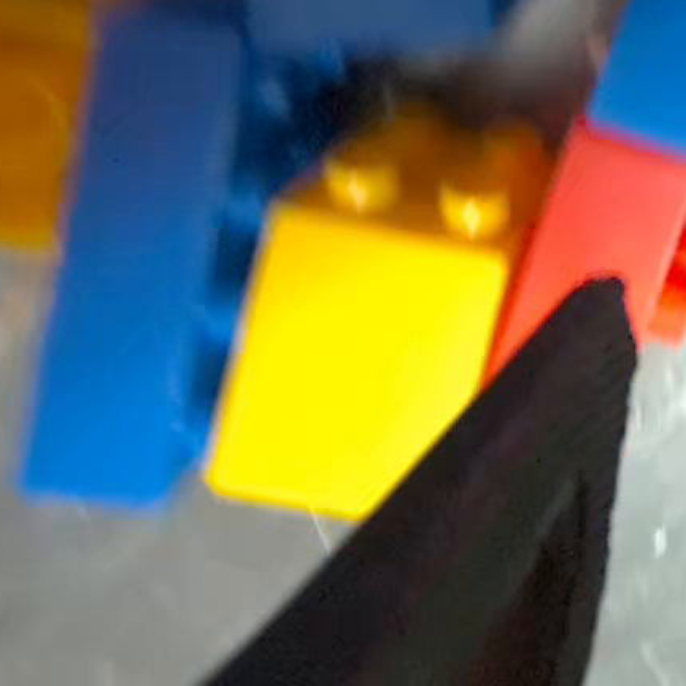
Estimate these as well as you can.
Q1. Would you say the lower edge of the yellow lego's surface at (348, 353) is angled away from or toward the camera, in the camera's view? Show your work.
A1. Normal (right, down, forward): (-0.37, 0.47, -0.80)
Result: Away from the camera

